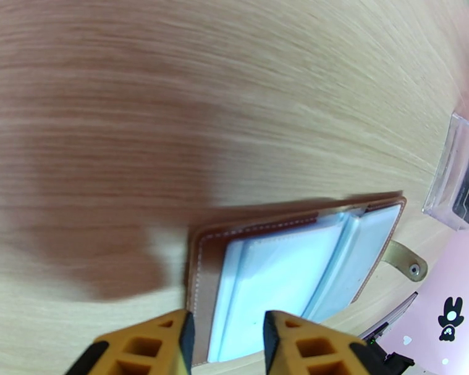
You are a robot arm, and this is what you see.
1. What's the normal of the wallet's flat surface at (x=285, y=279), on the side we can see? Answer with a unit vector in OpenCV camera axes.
(0.41, 0.40, -0.82)
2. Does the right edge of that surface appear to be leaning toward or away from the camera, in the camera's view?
away from the camera
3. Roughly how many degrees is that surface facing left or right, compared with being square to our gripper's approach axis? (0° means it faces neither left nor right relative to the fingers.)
22° right
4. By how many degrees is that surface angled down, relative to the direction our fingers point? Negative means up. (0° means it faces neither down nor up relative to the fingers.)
-1
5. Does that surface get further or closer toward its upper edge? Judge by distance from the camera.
closer
